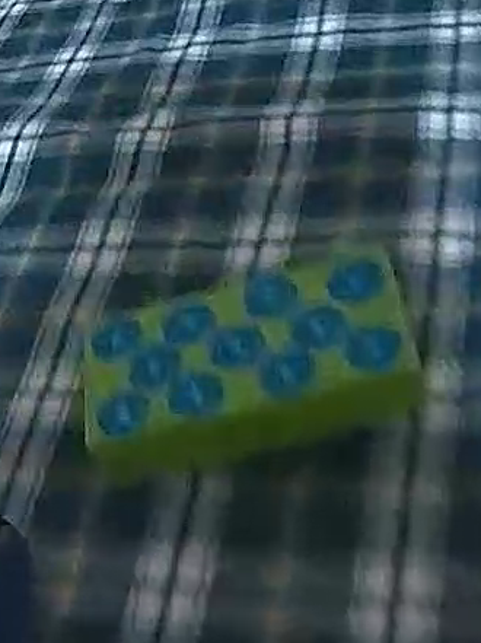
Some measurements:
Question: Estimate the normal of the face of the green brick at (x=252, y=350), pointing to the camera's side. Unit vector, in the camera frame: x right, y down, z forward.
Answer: x=-0.26, y=-0.58, z=-0.77

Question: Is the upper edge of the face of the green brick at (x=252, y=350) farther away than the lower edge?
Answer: yes

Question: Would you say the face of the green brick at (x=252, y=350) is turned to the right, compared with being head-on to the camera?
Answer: no

